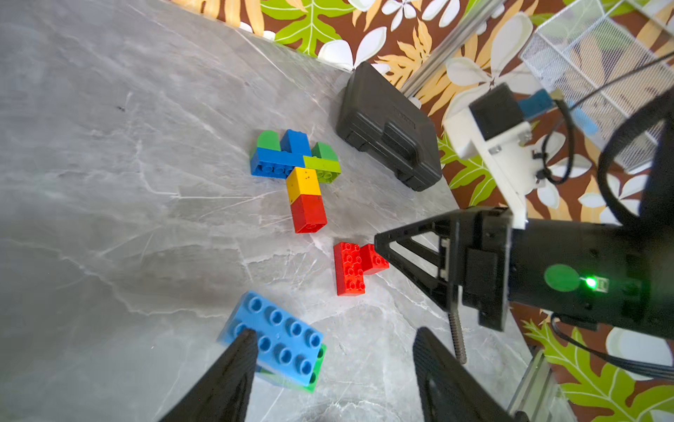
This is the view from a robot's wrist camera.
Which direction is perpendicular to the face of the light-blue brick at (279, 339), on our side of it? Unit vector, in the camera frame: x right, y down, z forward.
x=0.57, y=-0.45, z=-0.69
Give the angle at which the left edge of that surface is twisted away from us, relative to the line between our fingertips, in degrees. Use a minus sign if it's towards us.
-34
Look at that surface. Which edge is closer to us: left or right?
the left edge
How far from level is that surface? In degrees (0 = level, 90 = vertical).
2°
